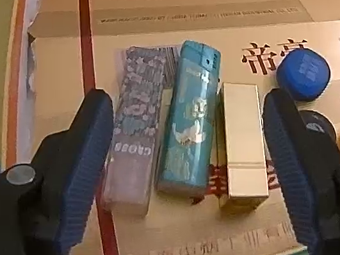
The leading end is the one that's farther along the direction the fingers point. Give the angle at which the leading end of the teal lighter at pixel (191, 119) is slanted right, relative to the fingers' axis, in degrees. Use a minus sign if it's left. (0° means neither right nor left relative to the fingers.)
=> 10
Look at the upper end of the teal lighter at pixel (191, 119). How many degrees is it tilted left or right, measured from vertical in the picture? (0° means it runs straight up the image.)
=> Right by 10 degrees.
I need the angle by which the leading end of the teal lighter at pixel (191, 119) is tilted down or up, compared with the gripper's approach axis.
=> Up by 28 degrees.
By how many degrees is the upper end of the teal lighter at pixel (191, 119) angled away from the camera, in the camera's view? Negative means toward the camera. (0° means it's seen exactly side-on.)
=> 30
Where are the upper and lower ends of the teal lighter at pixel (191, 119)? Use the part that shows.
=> (204, 42) and (178, 196)
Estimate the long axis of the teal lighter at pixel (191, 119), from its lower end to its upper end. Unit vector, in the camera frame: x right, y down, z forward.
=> x=0.18, y=-0.88, z=0.45
